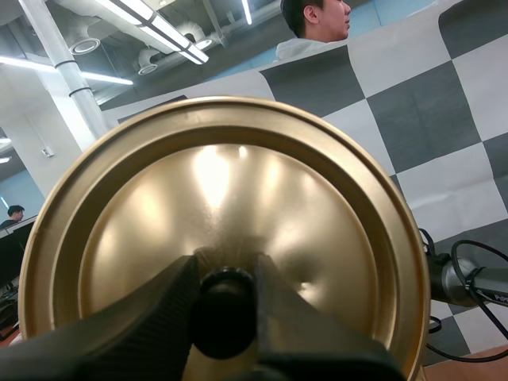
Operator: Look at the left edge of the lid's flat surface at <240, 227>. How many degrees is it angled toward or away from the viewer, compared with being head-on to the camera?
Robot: 3° away
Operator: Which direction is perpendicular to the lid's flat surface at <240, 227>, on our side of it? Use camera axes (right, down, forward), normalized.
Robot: x=-0.01, y=-0.07, z=-1.00
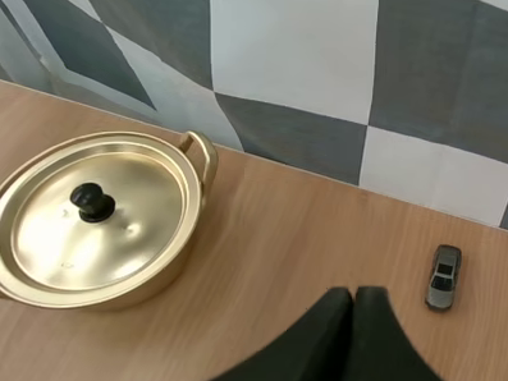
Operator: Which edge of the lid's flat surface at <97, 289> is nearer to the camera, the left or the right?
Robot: Right
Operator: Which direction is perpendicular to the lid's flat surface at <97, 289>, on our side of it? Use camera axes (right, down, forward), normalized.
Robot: x=-0.19, y=-0.53, z=-0.83
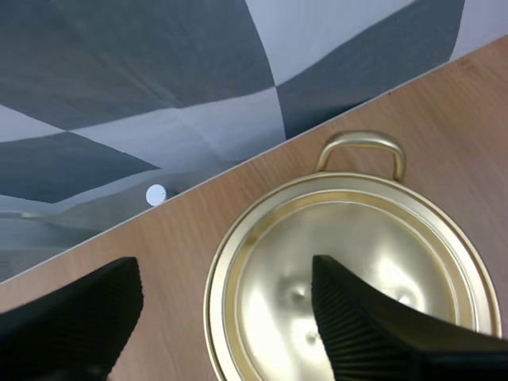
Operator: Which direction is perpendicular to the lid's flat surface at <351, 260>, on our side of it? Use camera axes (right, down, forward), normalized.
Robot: x=-0.23, y=-0.24, z=-0.94
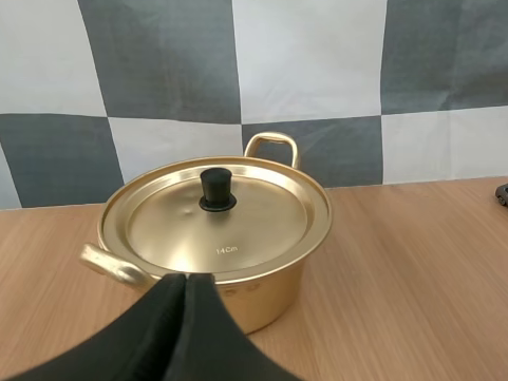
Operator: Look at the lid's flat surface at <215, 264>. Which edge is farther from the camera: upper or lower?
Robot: Upper
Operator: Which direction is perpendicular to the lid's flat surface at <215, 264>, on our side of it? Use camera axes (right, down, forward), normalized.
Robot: x=-0.06, y=-0.88, z=-0.47
